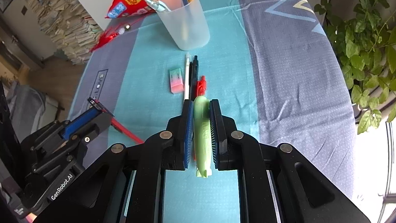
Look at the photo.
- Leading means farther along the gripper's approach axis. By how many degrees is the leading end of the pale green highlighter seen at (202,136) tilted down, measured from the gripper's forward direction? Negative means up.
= -53
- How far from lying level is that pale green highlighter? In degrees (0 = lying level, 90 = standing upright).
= 13°
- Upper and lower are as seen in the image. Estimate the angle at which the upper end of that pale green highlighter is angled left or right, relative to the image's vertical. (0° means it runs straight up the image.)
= Left by 2°
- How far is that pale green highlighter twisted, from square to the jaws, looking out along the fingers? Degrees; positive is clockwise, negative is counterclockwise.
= -3
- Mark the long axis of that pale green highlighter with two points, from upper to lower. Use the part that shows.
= (200,95) and (204,177)
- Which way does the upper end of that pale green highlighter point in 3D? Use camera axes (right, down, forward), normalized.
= (-0.03, -1.00, 0.08)
